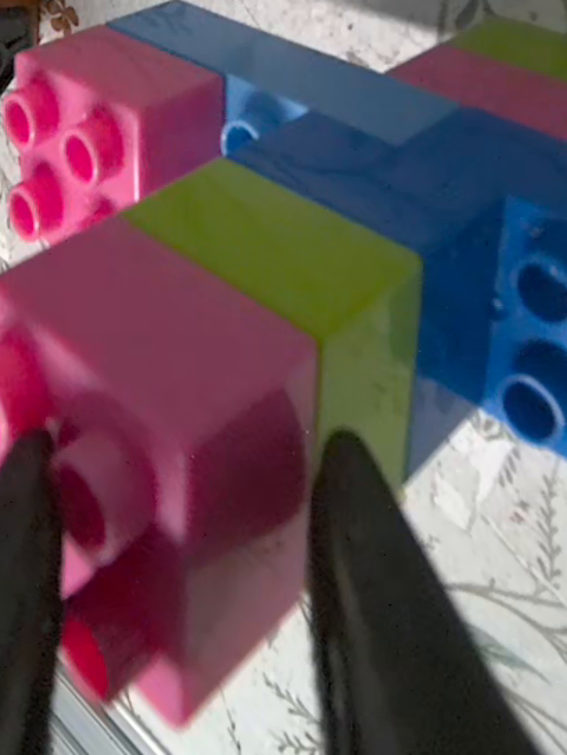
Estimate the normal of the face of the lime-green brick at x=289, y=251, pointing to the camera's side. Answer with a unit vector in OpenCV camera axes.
(0.06, -0.77, -0.64)
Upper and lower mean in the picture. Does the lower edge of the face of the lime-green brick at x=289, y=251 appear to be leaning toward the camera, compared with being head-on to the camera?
Yes.
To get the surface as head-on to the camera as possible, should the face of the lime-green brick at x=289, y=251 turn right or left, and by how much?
Turn it left by 6 degrees.
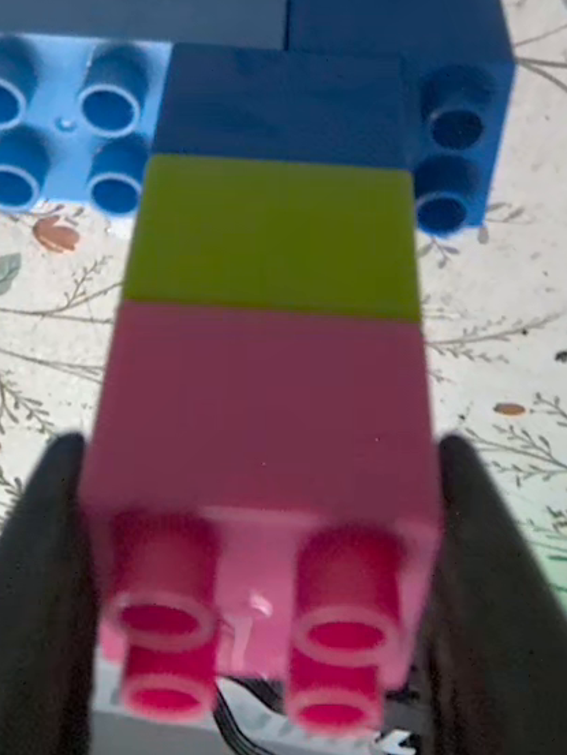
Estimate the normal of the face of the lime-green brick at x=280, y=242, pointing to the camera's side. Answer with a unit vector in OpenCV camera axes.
(0.07, -0.53, -0.85)
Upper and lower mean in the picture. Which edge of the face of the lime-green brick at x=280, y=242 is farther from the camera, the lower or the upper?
Upper.
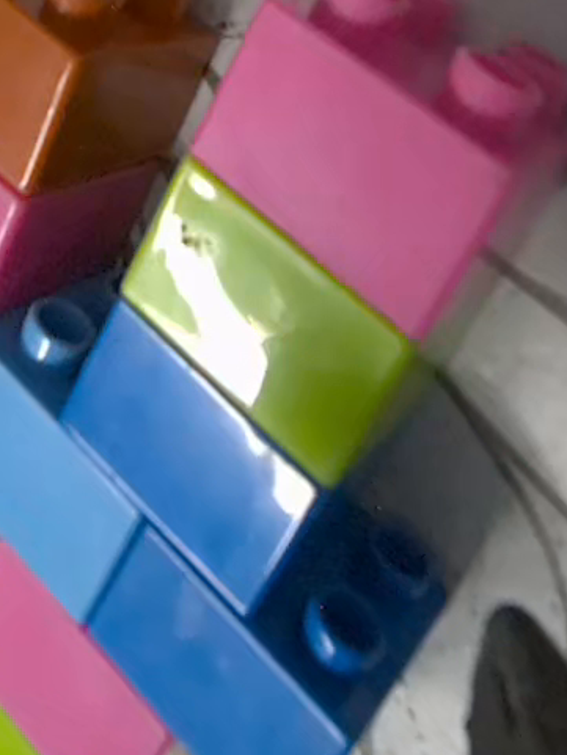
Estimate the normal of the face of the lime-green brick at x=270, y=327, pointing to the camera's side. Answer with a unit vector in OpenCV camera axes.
(-0.47, 0.30, -0.83)
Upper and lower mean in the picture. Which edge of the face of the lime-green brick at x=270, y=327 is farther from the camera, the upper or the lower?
Lower.
